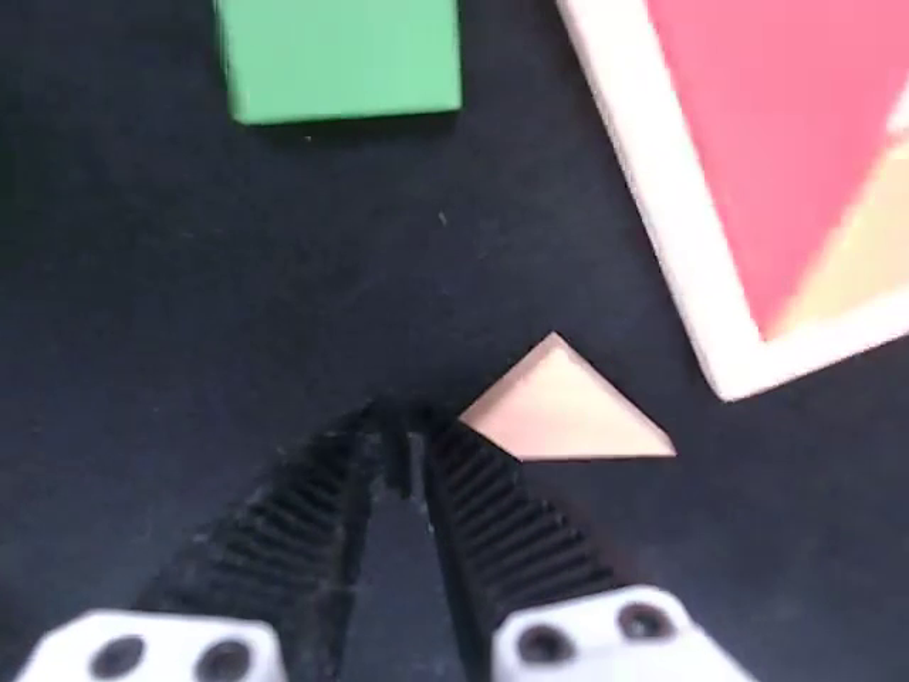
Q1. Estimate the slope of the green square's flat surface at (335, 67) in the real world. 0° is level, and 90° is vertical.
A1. 5°

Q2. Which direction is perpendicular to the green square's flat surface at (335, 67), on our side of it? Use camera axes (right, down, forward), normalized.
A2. x=0.06, y=0.41, z=-0.91

